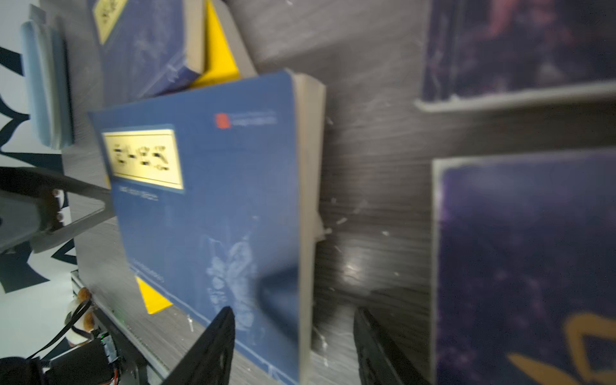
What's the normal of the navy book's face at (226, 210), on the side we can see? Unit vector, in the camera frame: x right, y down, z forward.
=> [-0.49, 0.22, -0.85]
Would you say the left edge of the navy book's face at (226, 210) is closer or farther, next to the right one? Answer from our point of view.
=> Farther
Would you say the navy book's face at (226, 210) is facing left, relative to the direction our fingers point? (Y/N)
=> Y
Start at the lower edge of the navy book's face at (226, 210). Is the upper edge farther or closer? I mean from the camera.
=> Closer
